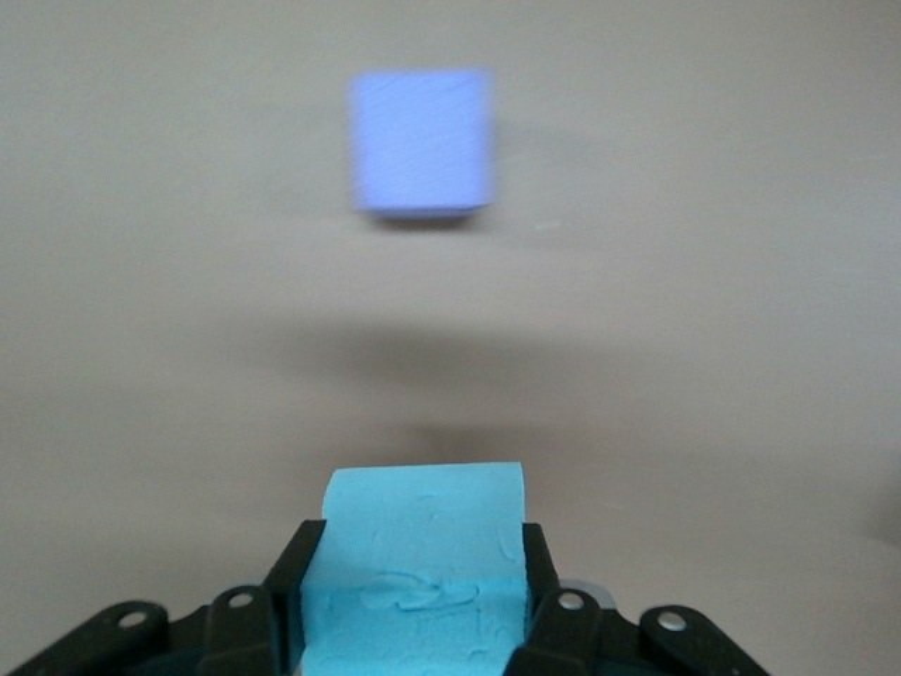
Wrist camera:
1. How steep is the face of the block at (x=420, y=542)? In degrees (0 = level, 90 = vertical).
83 degrees
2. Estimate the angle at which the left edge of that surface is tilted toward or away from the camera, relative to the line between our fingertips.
away from the camera by 2 degrees
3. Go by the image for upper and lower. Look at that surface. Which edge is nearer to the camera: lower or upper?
the lower edge
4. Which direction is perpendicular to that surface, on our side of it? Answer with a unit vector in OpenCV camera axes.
[-0.06, -0.96, -0.29]
